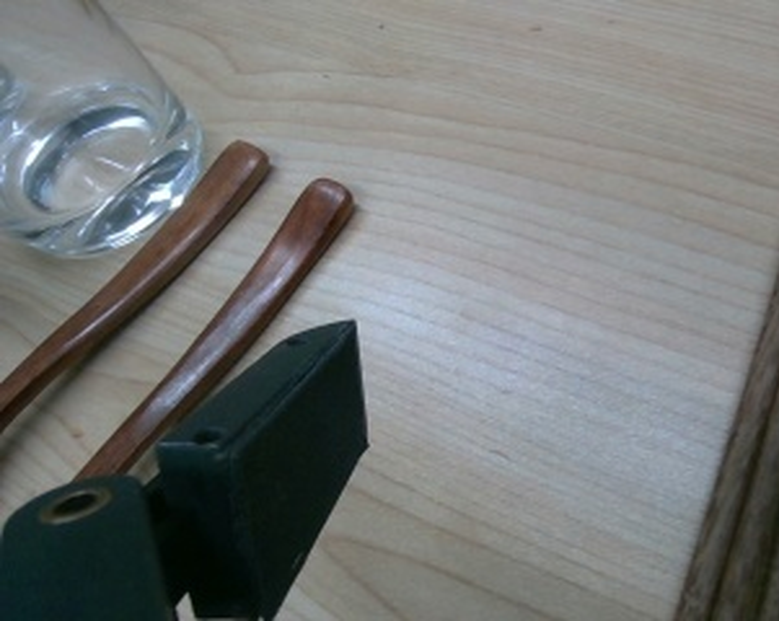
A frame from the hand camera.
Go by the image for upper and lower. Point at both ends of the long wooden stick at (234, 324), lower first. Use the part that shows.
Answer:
(99, 486) and (345, 190)
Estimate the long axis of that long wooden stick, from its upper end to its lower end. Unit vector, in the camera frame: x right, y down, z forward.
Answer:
(-0.56, 0.80, -0.21)
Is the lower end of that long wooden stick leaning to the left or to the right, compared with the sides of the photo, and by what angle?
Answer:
40° to the left
